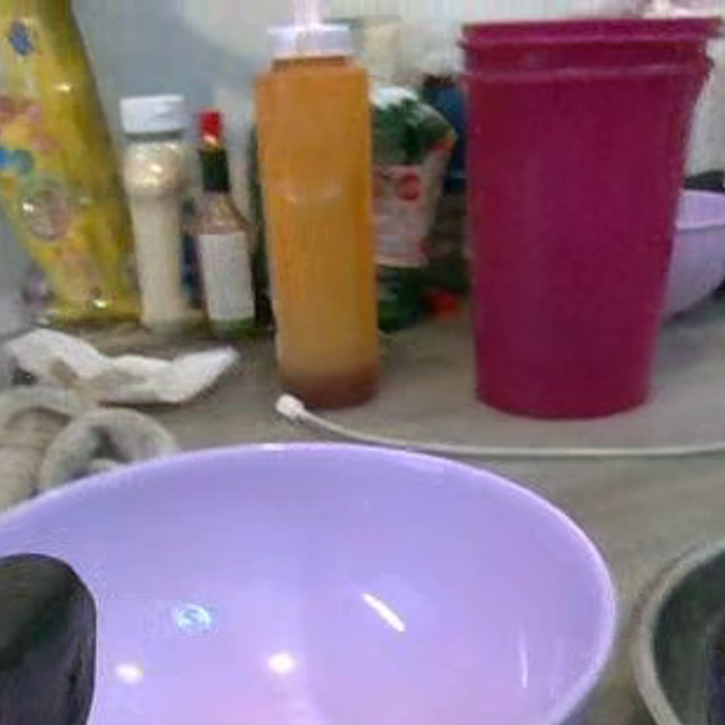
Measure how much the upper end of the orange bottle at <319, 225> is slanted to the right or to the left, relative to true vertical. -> 0°.
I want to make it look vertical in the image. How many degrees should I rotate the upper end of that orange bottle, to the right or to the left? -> Turn it 3° right.
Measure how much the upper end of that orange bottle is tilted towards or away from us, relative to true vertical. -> 5° away.
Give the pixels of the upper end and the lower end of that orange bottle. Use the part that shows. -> <308, 20> and <330, 407>
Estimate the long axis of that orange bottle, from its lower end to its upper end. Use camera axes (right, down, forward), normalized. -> [-0.05, -0.98, -0.22]
